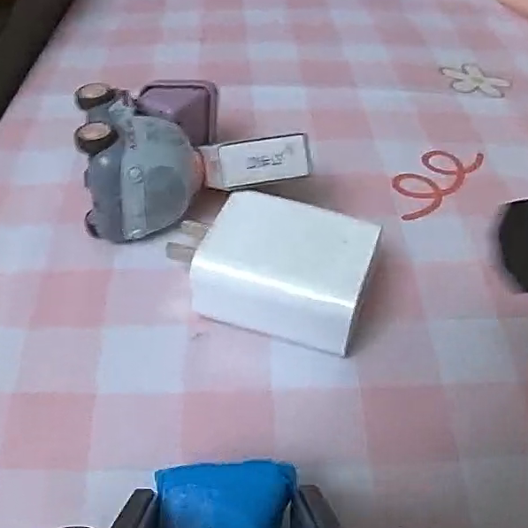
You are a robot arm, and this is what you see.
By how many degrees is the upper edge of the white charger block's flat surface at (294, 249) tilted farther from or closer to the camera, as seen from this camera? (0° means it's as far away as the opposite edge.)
Farther by 42°.
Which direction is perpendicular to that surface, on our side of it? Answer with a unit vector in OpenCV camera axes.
(0.02, -0.65, -0.76)
